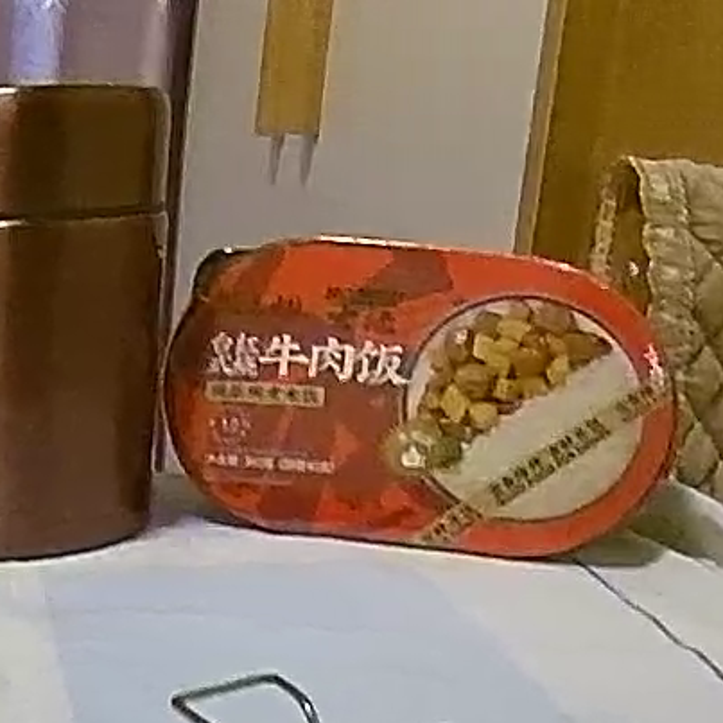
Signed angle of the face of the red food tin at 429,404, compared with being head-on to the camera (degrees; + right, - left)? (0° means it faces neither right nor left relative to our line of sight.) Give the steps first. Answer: Normal (right, down, forward): [-0.11, -0.14, -0.98]
Result: -3
